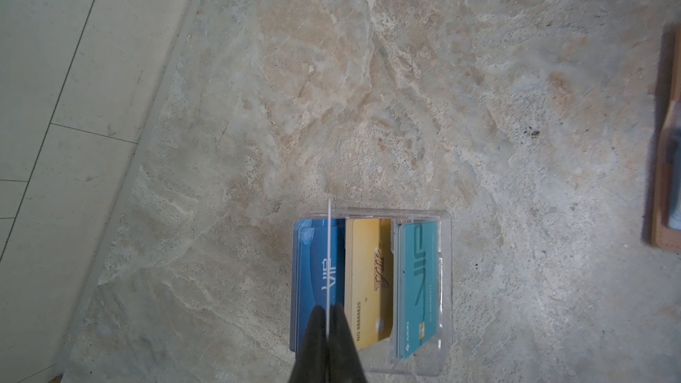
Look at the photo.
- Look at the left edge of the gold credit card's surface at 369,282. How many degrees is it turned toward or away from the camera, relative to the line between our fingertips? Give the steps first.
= Normal (right, down, forward): x=0.60, y=-0.01, z=-0.80
Line between the fingertips: x=1.00, y=-0.01, z=0.07
Result: Toward the camera by 33°.
